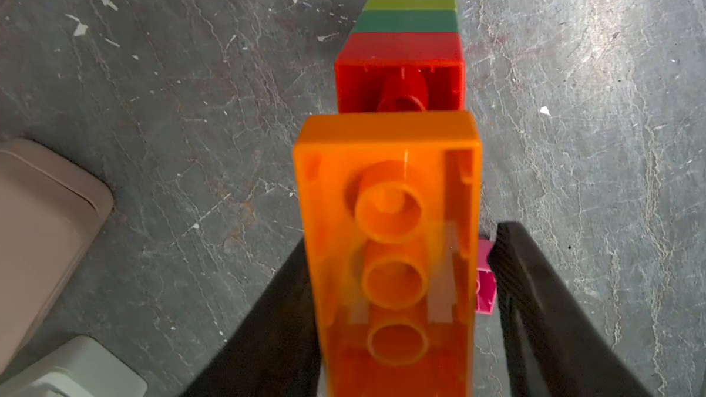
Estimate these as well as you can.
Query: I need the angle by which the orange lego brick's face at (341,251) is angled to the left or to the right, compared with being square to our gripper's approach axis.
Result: 4° right
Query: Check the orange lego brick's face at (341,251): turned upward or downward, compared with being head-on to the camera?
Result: Down
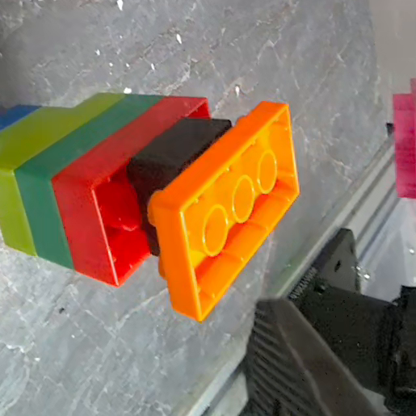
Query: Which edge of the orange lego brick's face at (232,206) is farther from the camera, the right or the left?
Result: Right
